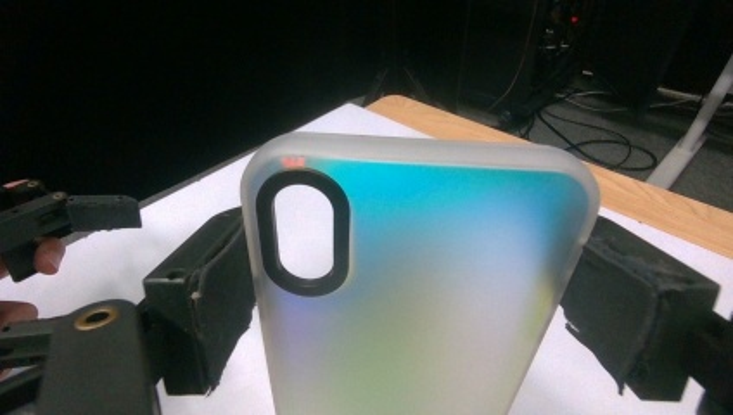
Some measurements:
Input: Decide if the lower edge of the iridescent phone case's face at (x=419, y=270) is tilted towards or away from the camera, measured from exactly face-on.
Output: Away.
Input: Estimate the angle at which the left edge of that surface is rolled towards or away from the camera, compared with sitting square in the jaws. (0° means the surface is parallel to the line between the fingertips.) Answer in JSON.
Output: {"direction": "away", "degrees": 1}
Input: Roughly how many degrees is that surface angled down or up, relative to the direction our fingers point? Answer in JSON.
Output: {"direction": "down", "degrees": 10}
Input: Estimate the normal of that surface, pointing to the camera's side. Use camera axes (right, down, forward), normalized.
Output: x=-0.01, y=0.46, z=-0.89
